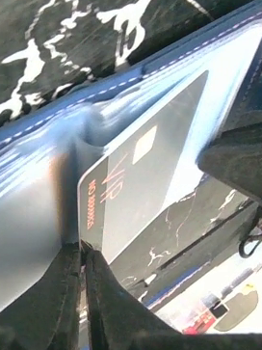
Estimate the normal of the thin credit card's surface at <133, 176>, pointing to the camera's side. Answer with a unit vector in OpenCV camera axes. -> (0.72, 0.59, -0.37)
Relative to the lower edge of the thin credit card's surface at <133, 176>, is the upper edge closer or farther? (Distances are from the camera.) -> Closer
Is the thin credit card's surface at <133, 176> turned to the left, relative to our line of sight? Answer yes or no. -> No
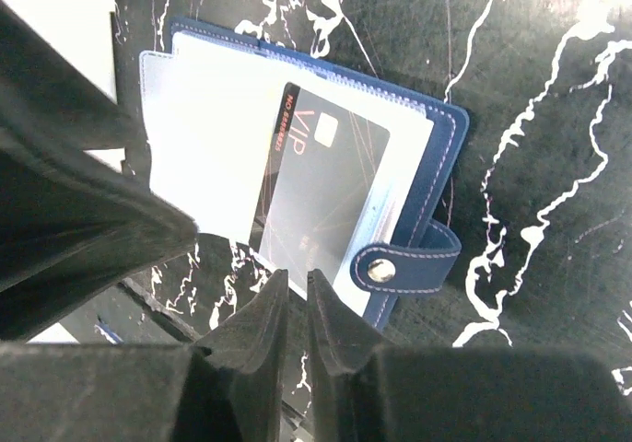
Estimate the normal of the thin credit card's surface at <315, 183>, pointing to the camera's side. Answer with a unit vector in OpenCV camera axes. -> (-0.60, 0.24, -0.77)
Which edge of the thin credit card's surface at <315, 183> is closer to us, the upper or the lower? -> Upper
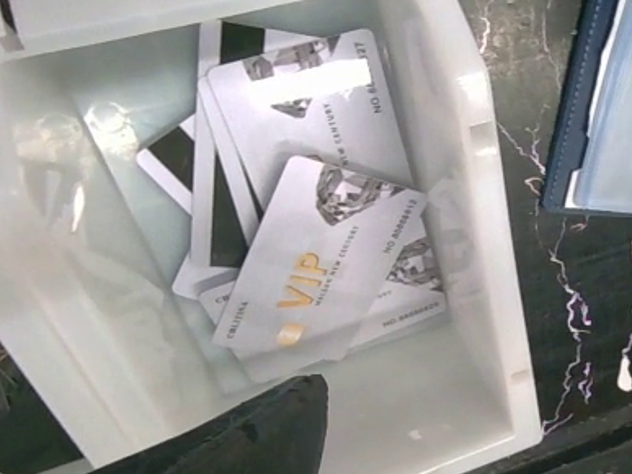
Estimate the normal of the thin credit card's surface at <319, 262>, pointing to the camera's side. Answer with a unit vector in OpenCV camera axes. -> (0.16, 0.55, -0.82)
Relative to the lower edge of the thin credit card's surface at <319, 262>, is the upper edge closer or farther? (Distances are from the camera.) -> Closer
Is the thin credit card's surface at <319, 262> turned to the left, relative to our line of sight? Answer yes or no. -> No
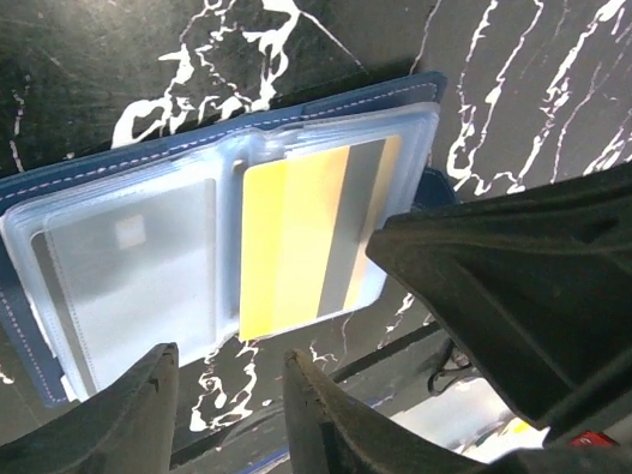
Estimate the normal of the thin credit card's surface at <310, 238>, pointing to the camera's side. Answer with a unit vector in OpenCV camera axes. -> (0.50, 0.62, -0.60)
